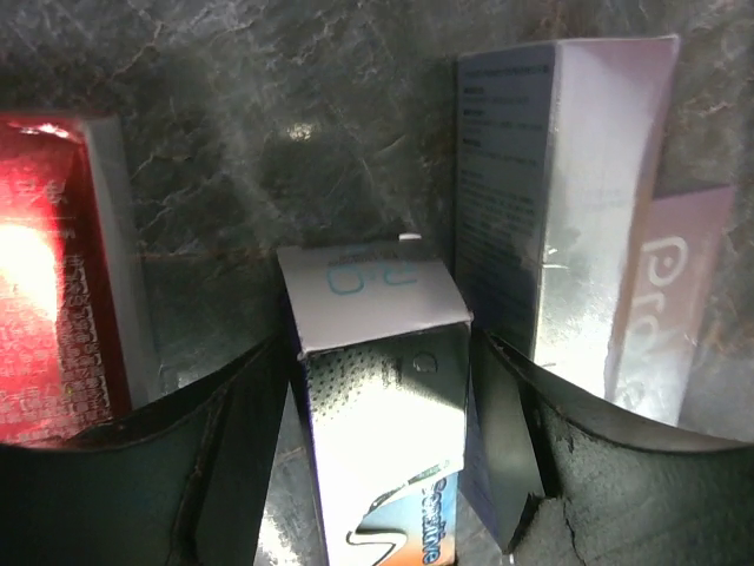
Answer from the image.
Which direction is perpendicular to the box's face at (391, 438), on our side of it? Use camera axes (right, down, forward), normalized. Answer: (0.34, 0.36, -0.87)
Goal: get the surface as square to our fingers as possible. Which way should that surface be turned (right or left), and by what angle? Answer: Turn it 23 degrees left.
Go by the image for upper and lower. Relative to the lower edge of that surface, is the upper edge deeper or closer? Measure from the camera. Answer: Closer.
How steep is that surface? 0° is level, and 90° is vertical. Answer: 1 degree.
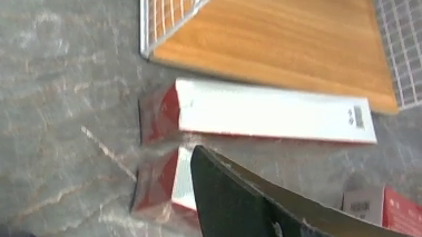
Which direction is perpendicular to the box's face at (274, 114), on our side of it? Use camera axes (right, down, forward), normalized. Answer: (0.60, -0.23, -0.77)
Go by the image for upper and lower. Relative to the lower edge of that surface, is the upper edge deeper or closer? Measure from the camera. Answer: Deeper.
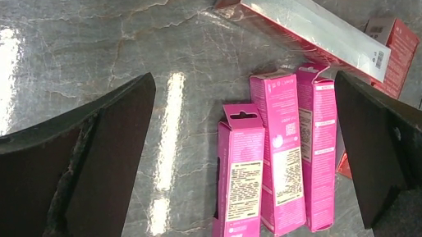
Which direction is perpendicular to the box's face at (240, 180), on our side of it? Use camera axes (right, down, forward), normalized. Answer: (0.36, 0.23, -0.90)
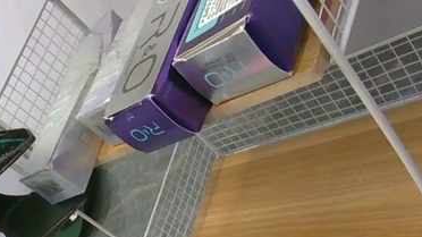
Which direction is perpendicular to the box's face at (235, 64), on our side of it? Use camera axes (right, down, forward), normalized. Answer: (-0.17, 0.79, -0.59)
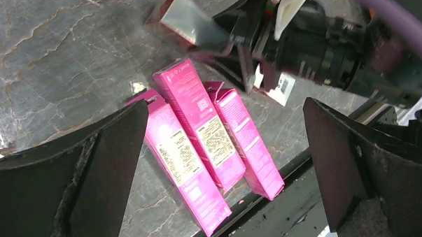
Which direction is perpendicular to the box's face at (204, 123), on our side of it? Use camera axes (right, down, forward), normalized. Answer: (0.50, 0.12, -0.86)
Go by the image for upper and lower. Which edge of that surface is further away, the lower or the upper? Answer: The lower edge.
